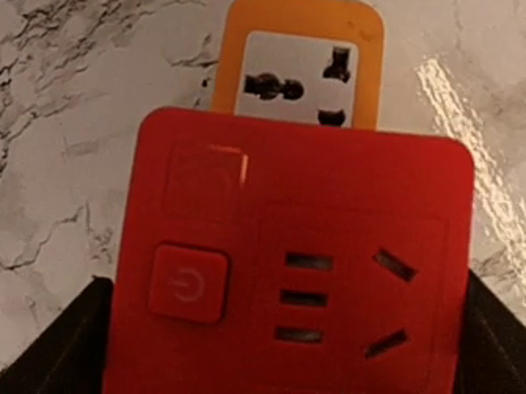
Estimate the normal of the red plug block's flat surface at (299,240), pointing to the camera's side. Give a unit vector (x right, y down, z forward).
[-0.02, 0.00, -1.00]
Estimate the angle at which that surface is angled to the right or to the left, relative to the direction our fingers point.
Right by 1°
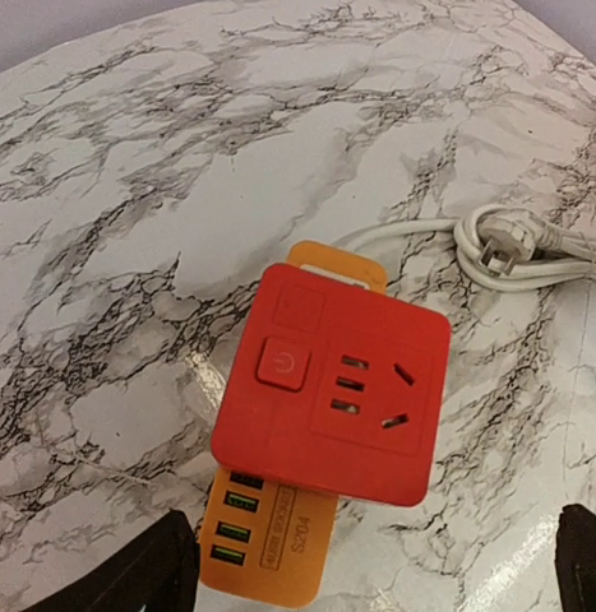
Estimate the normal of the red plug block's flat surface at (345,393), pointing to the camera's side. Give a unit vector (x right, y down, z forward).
[0.13, -0.38, -0.91]
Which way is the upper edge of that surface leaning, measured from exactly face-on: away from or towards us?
Away
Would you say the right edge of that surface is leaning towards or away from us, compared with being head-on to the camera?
Away
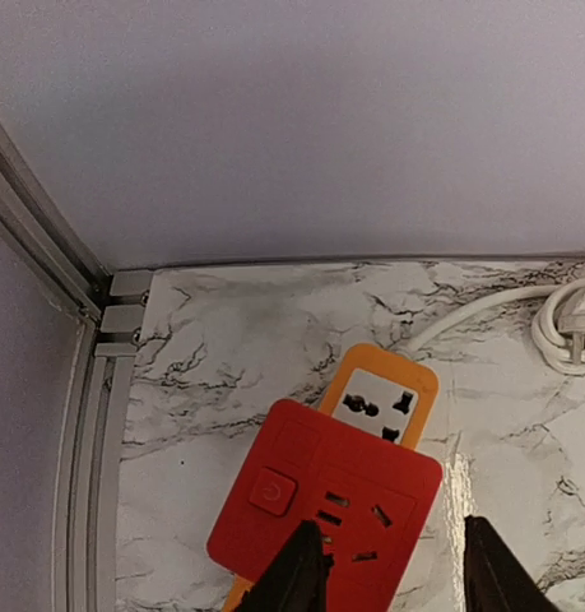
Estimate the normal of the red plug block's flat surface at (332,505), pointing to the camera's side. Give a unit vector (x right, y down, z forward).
[-0.15, -0.47, -0.87]
